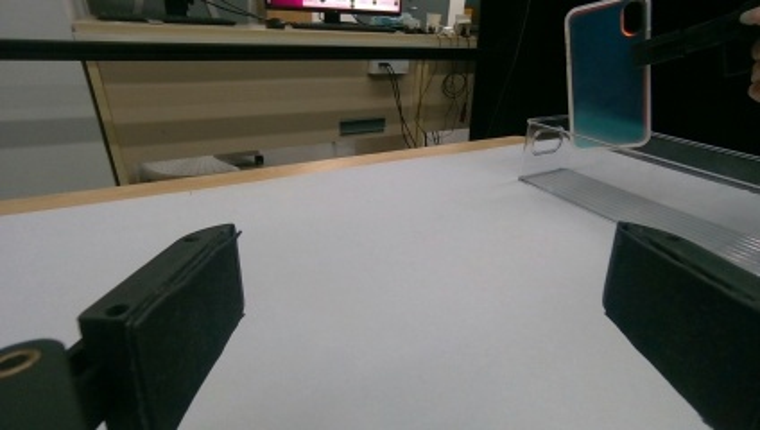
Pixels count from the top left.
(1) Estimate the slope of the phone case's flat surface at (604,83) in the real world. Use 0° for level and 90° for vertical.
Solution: 84°.
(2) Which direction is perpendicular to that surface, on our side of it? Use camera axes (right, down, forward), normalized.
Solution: x=-0.41, y=0.31, z=-0.86
